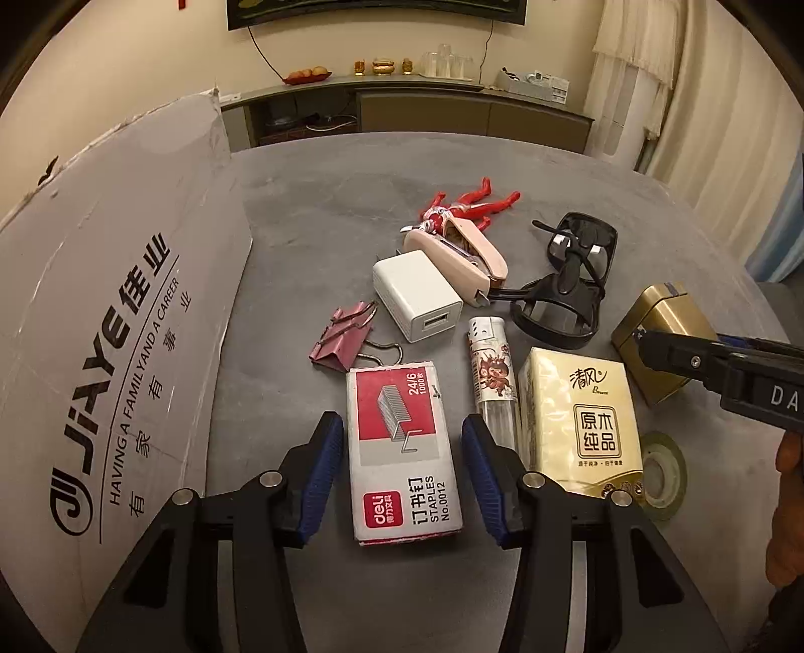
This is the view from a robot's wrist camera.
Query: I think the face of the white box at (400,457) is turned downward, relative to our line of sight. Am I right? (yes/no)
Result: no
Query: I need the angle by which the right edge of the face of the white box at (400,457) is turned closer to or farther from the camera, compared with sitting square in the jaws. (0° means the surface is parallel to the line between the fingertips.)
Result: closer to the camera by 1°
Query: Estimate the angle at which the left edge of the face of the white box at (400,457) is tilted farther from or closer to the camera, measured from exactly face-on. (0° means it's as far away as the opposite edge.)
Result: farther from the camera by 1°
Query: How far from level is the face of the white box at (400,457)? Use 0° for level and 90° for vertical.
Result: 3°
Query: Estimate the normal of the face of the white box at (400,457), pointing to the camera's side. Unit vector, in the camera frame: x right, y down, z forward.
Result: [-0.01, -0.58, -0.81]
